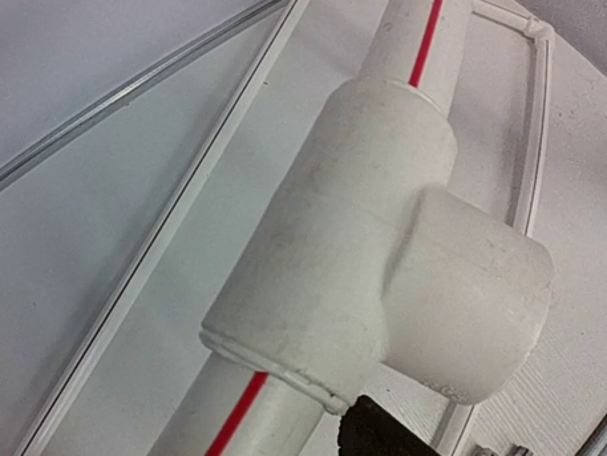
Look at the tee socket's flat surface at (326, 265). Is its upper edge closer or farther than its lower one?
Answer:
farther
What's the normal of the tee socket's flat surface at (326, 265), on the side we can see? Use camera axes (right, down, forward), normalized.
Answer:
[-0.03, -0.36, -0.93]
